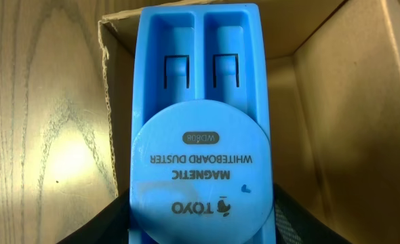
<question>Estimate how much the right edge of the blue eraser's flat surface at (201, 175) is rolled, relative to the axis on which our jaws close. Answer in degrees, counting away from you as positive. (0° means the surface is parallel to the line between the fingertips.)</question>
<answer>0</answer>
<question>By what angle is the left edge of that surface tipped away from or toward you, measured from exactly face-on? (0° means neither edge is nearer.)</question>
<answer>1° away.</answer>
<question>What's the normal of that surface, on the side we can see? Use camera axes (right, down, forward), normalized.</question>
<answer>[-0.03, -0.16, -0.99]</answer>
